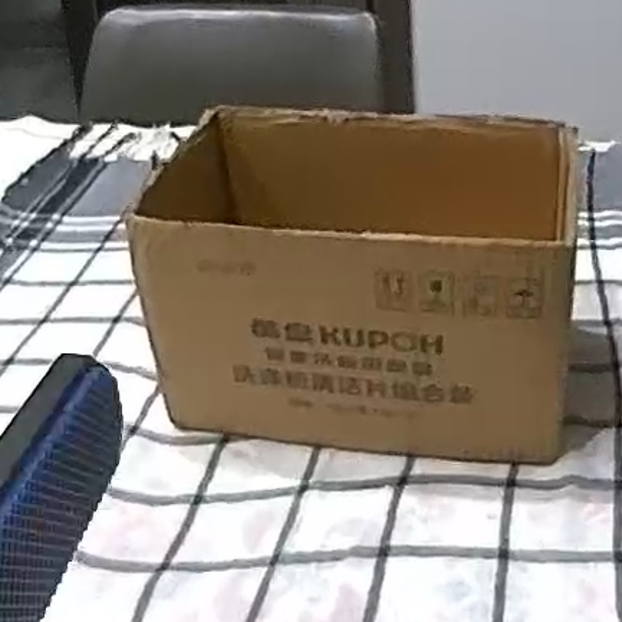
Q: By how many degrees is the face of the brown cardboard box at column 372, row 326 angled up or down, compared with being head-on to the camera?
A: down by 39 degrees
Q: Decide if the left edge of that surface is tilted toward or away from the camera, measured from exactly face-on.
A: away
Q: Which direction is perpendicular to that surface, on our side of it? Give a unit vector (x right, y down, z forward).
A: x=-0.26, y=0.60, z=-0.76
